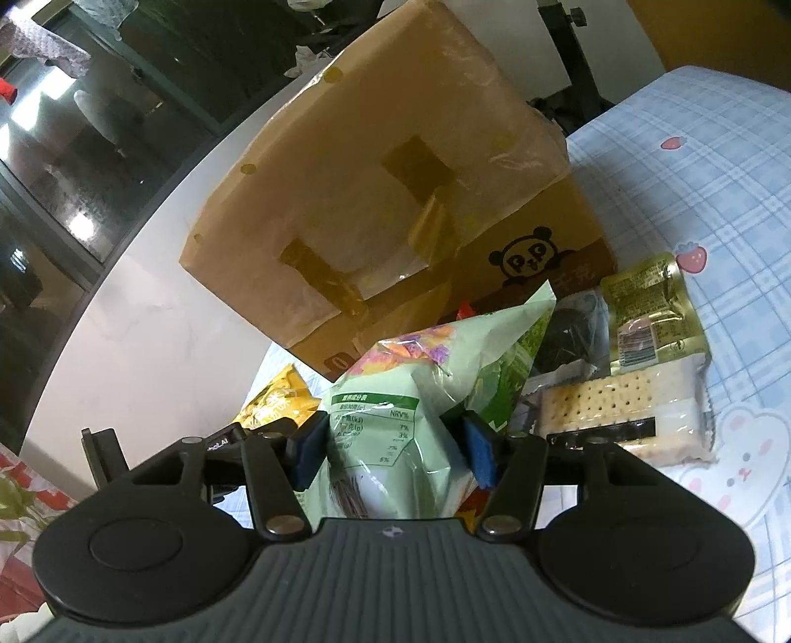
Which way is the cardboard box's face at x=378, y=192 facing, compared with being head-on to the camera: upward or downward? Down
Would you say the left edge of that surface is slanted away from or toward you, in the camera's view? Away
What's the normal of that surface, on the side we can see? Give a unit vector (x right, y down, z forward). [-0.14, 0.72, -0.68]
